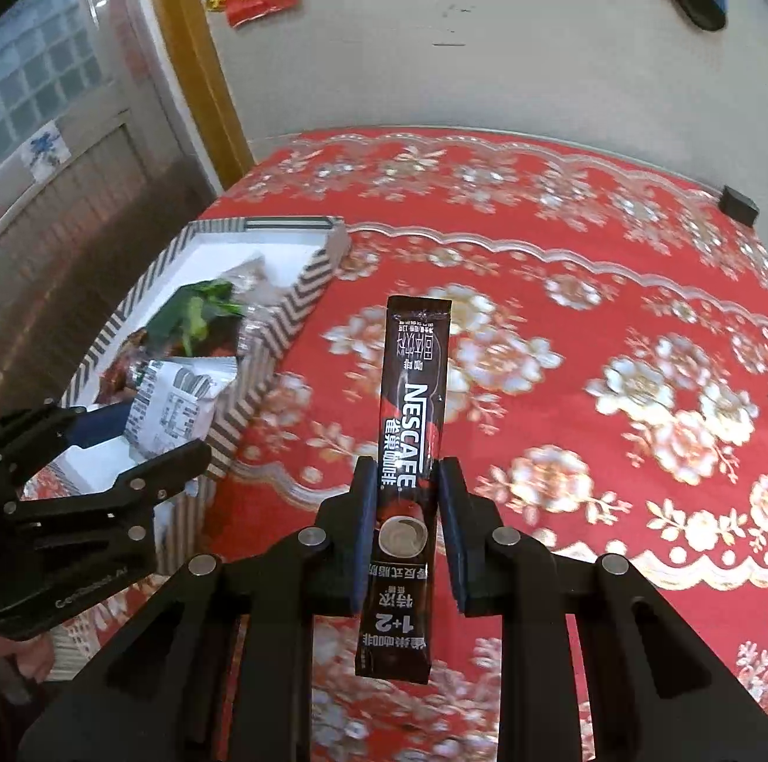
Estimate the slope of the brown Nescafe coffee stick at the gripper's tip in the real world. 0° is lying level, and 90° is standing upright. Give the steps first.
Ends: lower (395, 682); upper (417, 296)
Axis, upper to lower (right, down, forward): [-0.08, 0.93, -0.36]
Up: [-0.15, -0.51, -0.85]
Result: 9 degrees
